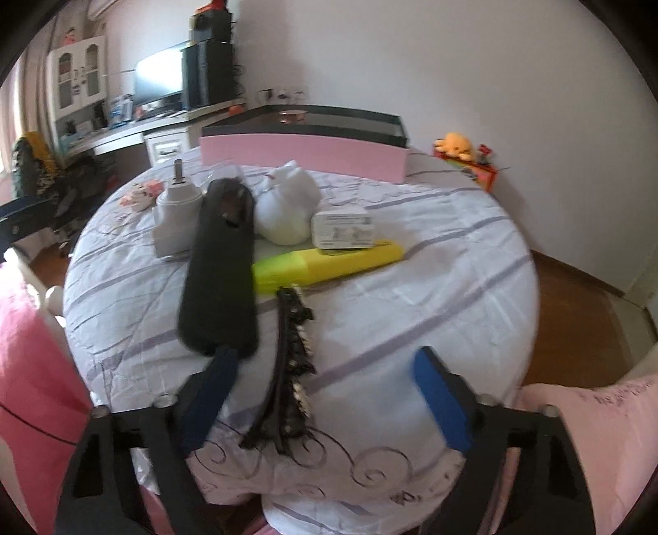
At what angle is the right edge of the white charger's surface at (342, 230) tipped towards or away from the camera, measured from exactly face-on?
Away from the camera by 3 deg

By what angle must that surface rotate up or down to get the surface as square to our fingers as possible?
Turn it up by 3 deg

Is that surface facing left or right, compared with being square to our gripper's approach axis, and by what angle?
Left by 1 deg

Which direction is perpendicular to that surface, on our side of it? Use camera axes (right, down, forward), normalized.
x=0.01, y=0.25, z=-0.97

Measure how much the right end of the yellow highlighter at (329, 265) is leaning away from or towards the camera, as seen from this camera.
Away from the camera by 21 deg

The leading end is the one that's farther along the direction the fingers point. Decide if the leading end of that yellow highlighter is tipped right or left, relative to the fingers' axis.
Right

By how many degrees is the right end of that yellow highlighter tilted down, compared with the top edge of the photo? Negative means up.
-10

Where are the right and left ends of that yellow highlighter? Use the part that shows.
(404, 253) and (253, 279)

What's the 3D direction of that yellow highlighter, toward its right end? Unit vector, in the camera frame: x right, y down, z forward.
x=0.93, y=-0.16, z=0.32

